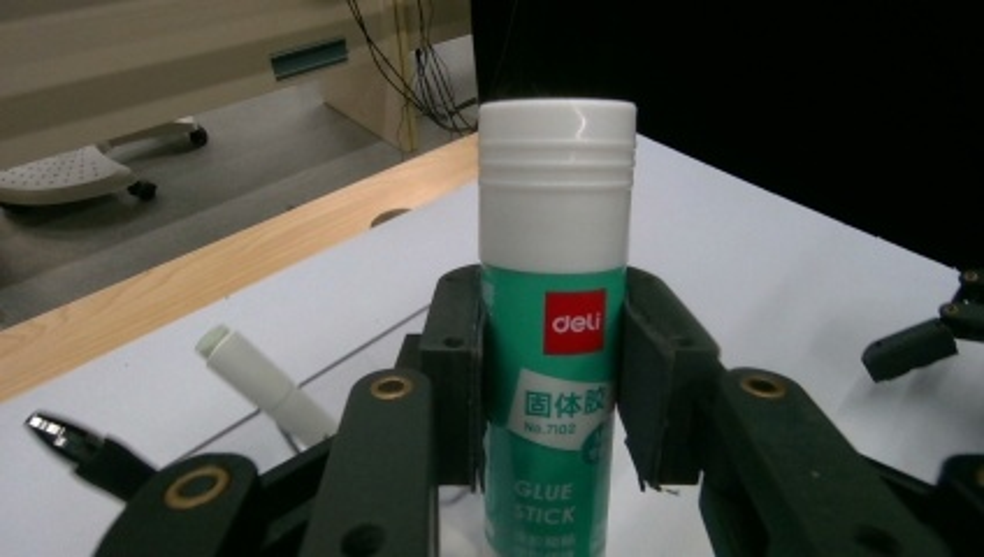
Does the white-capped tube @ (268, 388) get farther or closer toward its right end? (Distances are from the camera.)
Farther.
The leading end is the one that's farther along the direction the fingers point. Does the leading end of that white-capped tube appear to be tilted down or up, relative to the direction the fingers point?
Down.
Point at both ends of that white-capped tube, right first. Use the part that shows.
(327, 439) and (206, 333)
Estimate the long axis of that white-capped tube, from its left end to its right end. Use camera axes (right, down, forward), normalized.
x=0.49, y=0.72, z=0.49
